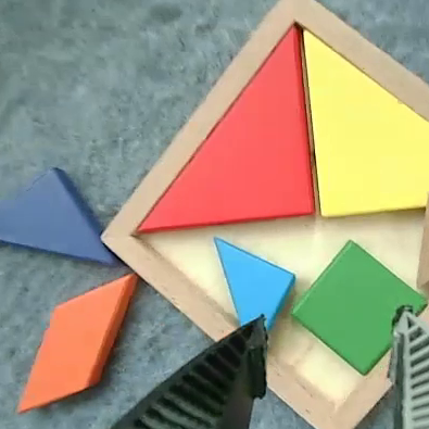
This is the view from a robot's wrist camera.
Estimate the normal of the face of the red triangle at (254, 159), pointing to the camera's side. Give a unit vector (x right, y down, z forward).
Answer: [-0.33, -0.10, -0.94]
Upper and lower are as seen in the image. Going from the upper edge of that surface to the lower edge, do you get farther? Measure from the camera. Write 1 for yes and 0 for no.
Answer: 0
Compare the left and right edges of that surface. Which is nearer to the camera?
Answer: Right.
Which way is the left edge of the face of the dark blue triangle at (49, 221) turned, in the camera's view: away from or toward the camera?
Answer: Away.
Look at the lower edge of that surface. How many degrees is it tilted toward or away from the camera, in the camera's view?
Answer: 5° toward.
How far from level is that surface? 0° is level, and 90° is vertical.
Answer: 2°.
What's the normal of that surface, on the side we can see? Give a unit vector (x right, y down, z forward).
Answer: [-0.29, -0.09, -0.95]
